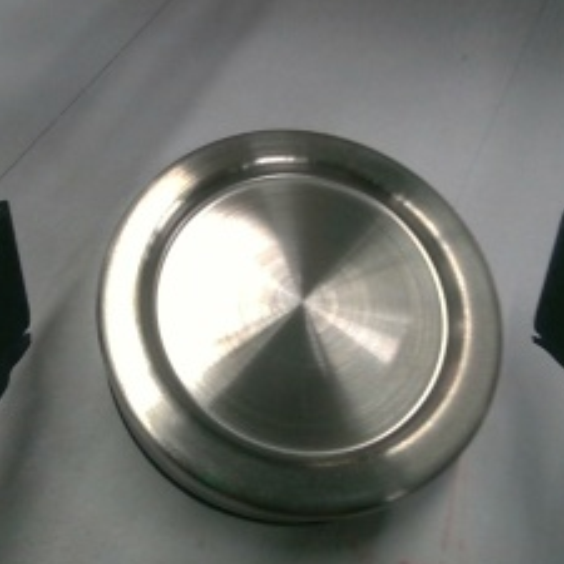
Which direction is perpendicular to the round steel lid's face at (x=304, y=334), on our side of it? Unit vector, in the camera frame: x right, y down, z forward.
x=0.16, y=-0.37, z=-0.92
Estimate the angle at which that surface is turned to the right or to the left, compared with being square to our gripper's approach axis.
right by 8 deg
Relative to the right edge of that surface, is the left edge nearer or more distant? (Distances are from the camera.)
nearer
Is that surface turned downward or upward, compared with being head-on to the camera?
up
